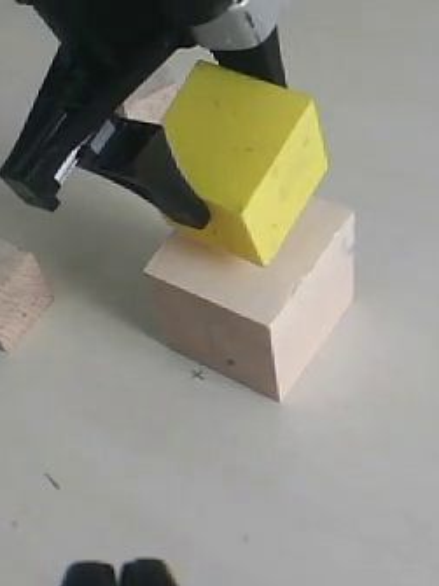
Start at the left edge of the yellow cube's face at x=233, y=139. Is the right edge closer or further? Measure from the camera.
closer
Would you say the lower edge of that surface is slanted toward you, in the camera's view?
yes
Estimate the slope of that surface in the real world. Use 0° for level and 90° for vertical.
22°
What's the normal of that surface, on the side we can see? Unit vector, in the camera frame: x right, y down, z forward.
x=-0.25, y=-0.25, z=-0.94
